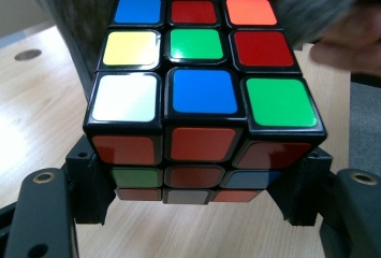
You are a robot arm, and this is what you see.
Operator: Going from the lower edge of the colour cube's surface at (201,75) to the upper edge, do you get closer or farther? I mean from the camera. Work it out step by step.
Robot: Normal (right, down, forward): x=0.09, y=-0.47, z=-0.88
Result: Farther
